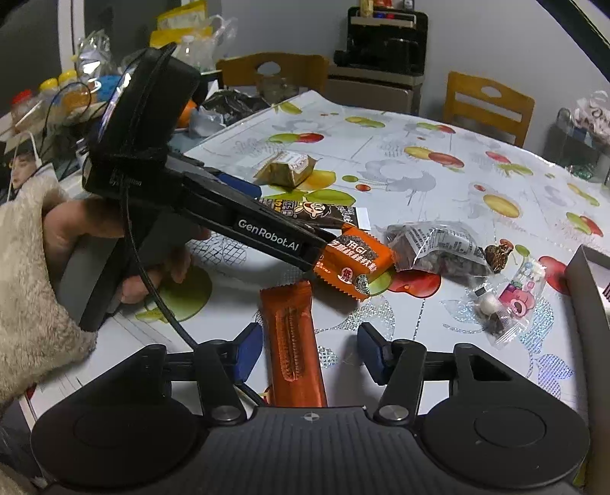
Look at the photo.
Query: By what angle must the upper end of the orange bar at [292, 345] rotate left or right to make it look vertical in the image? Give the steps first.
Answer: Ends: upper [286, 281]; lower [299, 409]
Result: turn it 5 degrees right
